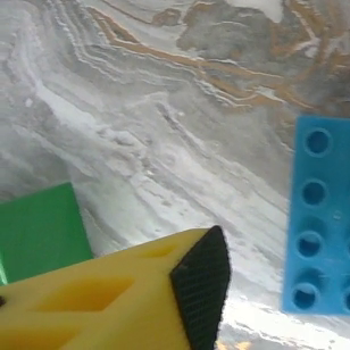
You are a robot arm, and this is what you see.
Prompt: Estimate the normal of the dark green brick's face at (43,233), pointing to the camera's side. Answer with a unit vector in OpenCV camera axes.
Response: [0.90, -0.28, -0.32]

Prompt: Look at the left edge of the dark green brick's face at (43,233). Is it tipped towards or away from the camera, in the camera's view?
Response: Towards.

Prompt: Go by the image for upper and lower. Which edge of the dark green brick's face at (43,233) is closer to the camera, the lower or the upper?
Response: Lower.

